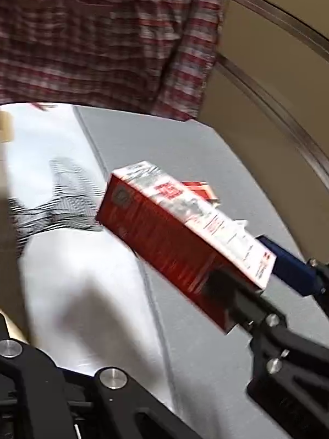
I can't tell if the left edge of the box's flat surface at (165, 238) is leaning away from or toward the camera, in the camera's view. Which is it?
Away from the camera

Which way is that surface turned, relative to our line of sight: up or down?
Down

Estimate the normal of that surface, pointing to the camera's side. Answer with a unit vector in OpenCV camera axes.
x=-0.44, y=0.27, z=-0.86

